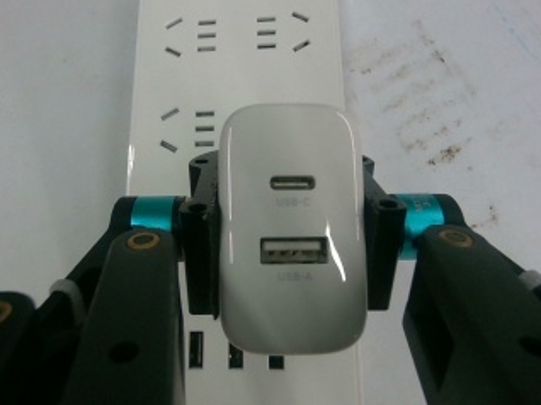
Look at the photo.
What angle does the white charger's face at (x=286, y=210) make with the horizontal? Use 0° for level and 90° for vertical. 3 degrees
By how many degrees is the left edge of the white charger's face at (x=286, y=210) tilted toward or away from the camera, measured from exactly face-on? 5 degrees toward the camera
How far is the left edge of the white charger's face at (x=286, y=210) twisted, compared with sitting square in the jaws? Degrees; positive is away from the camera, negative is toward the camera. 2
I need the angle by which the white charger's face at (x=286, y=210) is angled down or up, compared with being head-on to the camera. 11 degrees up
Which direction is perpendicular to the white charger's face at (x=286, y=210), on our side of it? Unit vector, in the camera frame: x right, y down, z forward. (0.03, -0.21, -0.98)
